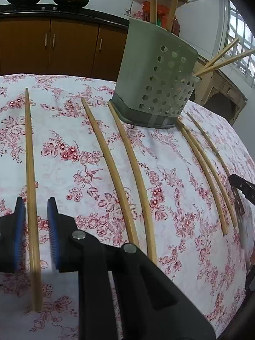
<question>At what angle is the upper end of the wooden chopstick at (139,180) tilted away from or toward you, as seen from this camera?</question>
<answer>36 degrees away from me</answer>
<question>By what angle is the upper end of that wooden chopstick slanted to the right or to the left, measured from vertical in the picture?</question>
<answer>15 degrees to the left</answer>
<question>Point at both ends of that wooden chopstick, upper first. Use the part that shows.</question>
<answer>(108,100) and (153,264)</answer>
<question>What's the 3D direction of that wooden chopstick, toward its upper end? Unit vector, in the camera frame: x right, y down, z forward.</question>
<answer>[-0.24, -0.81, 0.54]</answer>
